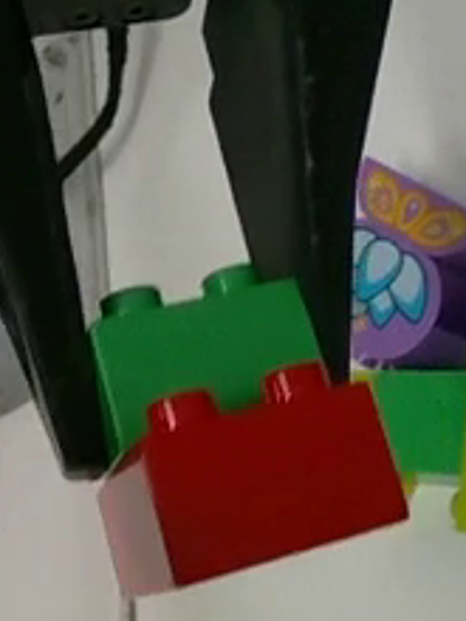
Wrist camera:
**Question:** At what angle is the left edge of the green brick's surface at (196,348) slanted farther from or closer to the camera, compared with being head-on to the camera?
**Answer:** closer by 7 deg

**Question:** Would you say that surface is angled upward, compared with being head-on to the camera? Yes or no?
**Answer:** yes

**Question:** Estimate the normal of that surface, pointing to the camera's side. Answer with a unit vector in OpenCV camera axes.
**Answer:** (0.15, -0.33, -0.93)

